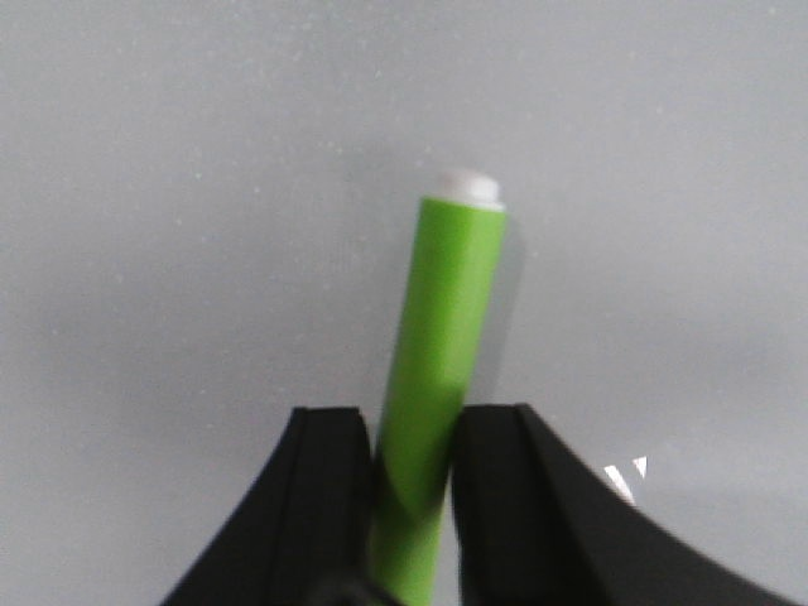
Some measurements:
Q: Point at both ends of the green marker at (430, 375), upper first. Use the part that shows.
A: (470, 171) and (386, 600)
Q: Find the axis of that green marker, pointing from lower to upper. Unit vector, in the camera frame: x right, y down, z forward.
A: (0.18, -0.97, -0.19)
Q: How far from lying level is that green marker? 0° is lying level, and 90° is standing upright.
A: 1°
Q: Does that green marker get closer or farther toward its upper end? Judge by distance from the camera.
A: closer
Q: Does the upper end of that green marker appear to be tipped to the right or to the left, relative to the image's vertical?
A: right
